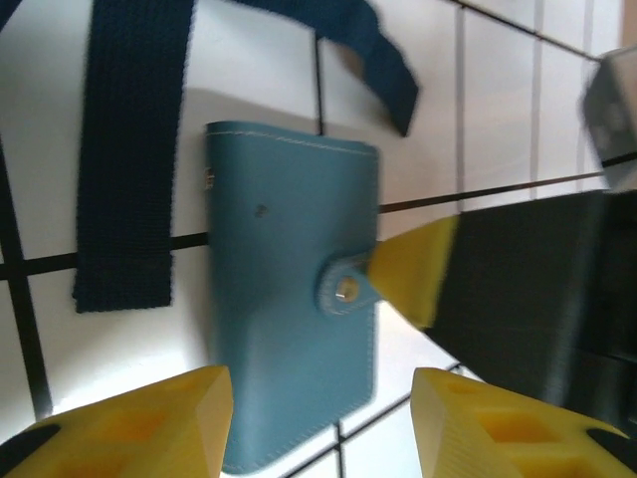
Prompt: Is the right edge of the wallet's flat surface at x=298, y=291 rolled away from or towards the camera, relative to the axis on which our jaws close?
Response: Away.

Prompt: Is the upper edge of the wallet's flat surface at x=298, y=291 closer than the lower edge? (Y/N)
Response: Y

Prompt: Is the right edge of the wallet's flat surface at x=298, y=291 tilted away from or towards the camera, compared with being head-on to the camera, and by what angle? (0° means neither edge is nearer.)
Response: Away by 40 degrees.

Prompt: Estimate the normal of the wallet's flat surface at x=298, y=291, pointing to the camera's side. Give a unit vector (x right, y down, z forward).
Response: (0.67, 0.08, -0.74)

